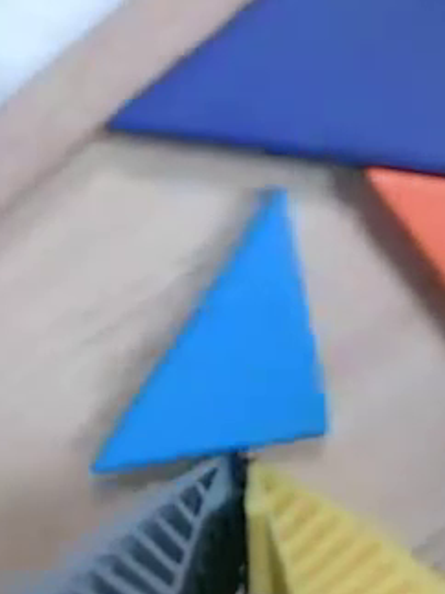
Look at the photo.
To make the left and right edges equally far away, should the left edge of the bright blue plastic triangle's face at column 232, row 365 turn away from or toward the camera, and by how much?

turn it 3 degrees toward the camera

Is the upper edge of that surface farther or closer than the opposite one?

closer

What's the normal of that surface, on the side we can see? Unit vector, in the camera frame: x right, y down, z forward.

[-0.06, 0.10, -0.99]

